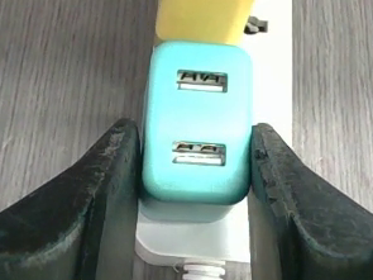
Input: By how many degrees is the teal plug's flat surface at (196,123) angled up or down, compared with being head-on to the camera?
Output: 12° up
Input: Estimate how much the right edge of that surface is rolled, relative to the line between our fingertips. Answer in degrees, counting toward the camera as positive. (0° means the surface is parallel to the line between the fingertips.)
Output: -6
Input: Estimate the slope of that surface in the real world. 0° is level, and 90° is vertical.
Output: 6°
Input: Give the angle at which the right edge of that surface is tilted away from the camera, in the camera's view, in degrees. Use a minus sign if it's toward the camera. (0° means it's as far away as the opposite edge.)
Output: 6
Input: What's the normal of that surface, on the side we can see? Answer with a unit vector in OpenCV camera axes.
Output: [0.08, -0.18, -0.98]
